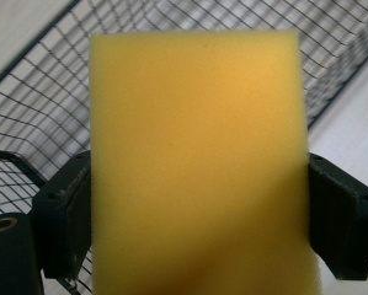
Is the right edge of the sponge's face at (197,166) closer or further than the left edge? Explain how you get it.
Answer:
Normal (right, down, forward): (0.09, -0.03, -1.00)
Result: further
